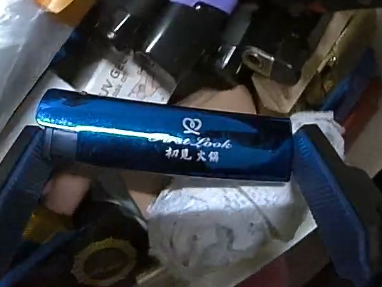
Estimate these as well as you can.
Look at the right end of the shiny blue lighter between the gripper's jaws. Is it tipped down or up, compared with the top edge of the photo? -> down
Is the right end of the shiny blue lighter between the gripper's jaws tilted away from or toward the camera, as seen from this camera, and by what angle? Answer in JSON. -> {"direction": "away", "degrees": 2}
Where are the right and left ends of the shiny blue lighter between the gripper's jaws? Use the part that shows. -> (294,158) and (35,114)
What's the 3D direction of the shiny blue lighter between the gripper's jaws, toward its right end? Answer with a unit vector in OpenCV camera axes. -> x=0.98, y=0.16, z=0.10
